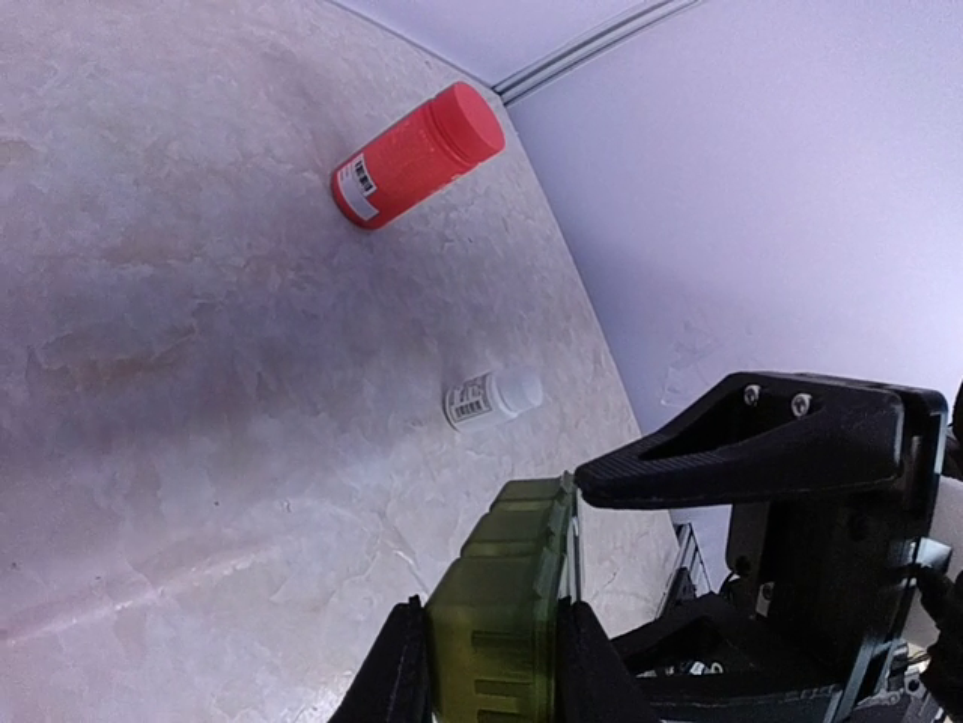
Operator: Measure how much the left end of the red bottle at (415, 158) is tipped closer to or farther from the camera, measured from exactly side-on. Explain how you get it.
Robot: Ends: left (341, 210); right (492, 110)
Axis, right to left (right, down, forward): [-0.81, 0.34, 0.48]
Result: 25 deg farther from the camera
